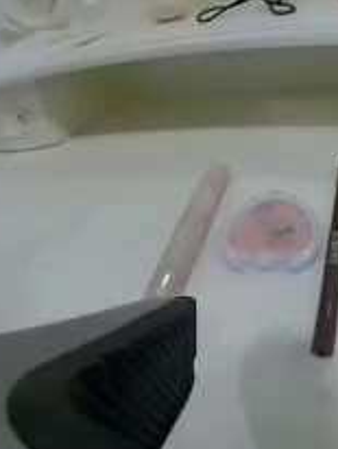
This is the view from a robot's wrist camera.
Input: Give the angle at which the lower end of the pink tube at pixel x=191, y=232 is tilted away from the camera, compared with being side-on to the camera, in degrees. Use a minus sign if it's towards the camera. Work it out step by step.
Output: Ends: lower x=159, y=304; upper x=222, y=165
Axis, upper to lower (right, down, forward): [-0.38, 0.73, -0.56]
Result: -37
